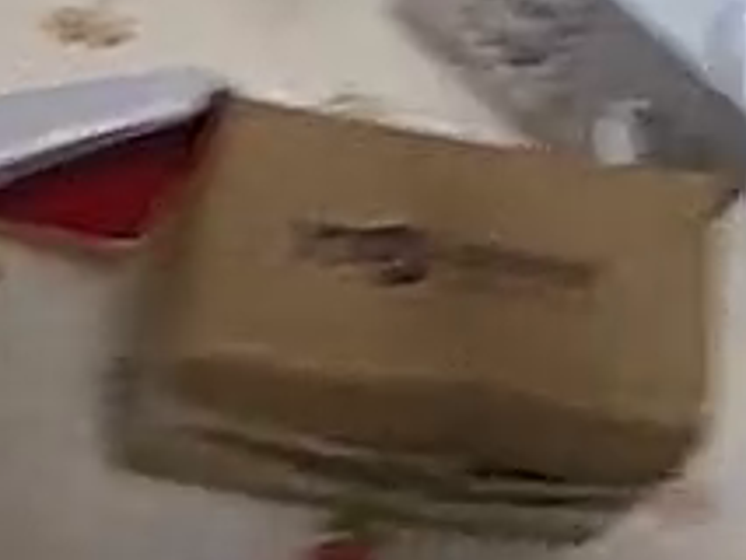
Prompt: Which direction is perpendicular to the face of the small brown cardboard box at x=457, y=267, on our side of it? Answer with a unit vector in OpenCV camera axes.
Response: (0.25, -0.38, -0.89)

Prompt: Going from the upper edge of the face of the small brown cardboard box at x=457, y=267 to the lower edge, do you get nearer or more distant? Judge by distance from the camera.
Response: Nearer.

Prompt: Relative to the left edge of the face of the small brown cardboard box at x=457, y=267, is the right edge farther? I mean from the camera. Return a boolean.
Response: True

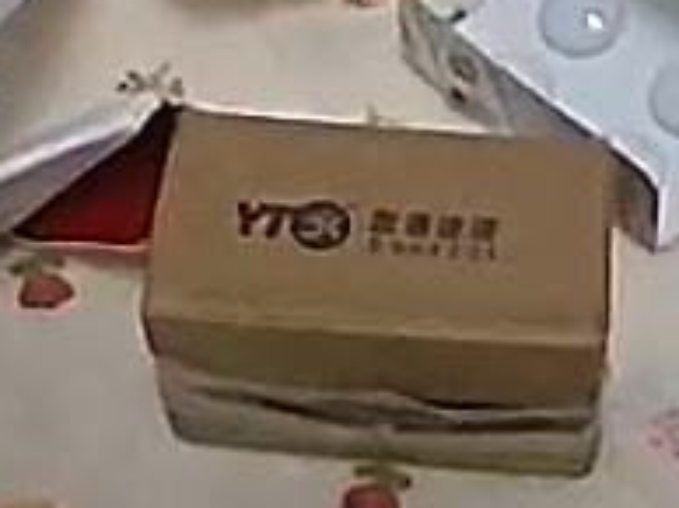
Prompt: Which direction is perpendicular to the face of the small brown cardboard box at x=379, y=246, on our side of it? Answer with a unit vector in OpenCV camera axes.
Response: (-0.05, -0.49, -0.87)

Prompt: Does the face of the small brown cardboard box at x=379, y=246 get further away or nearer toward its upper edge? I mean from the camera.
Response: Further away.

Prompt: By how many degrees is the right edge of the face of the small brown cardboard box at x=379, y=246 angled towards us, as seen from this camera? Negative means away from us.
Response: 2

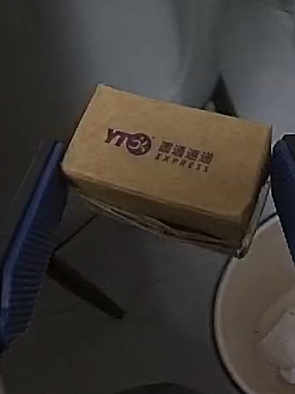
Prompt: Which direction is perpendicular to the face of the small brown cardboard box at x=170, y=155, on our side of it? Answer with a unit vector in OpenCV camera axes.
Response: (-0.19, -0.29, -0.94)

